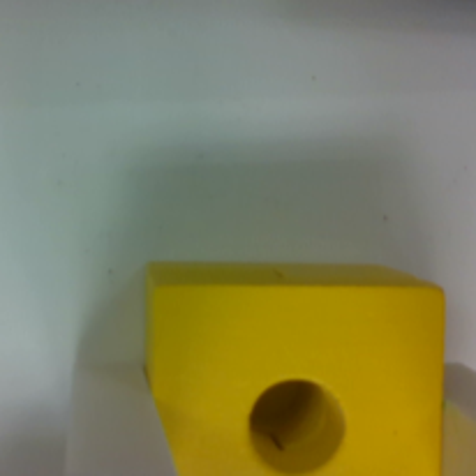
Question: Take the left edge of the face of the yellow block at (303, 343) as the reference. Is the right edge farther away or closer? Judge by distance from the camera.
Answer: Farther away.

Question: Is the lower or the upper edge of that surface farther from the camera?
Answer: The lower edge.

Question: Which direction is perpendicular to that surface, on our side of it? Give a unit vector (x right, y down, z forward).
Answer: x=0.19, y=0.08, z=-0.98

